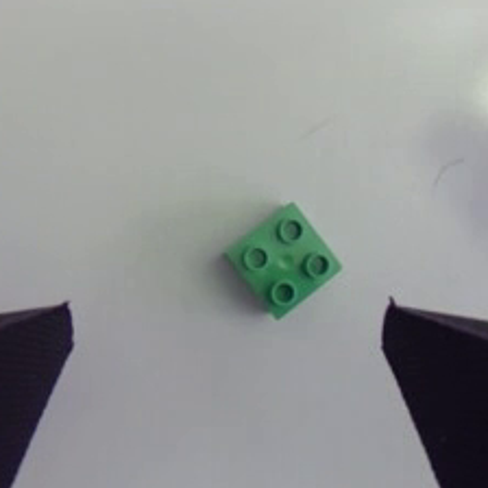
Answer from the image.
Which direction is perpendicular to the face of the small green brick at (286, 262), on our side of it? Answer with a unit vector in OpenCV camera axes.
[0.06, -0.02, -1.00]
